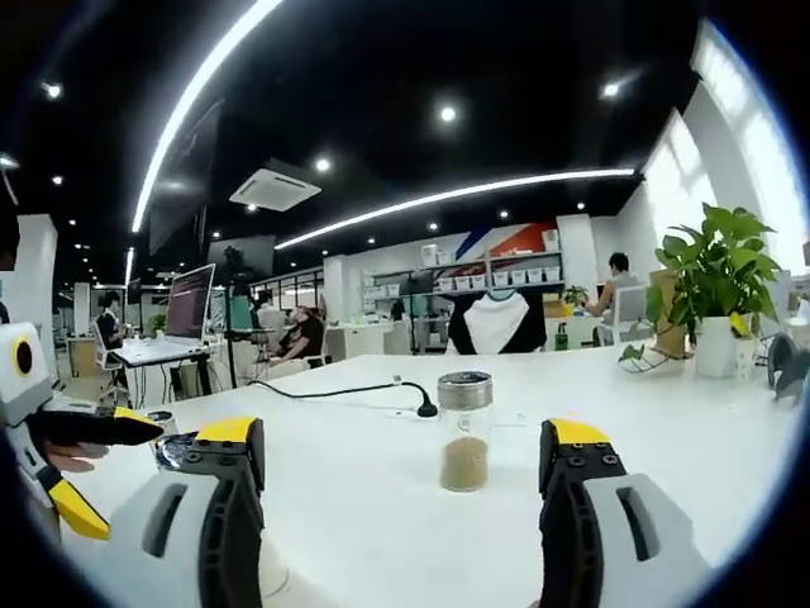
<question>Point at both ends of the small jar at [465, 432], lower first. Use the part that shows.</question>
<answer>[463, 491] and [464, 372]</answer>
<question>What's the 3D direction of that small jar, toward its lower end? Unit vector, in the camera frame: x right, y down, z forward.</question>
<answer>[0.07, 1.00, -0.02]</answer>
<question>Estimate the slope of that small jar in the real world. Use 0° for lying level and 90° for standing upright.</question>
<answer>89 degrees.</answer>
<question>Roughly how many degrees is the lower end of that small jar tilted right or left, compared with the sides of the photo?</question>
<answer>0 degrees.</answer>
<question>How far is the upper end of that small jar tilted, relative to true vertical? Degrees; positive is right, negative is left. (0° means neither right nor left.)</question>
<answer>0</answer>
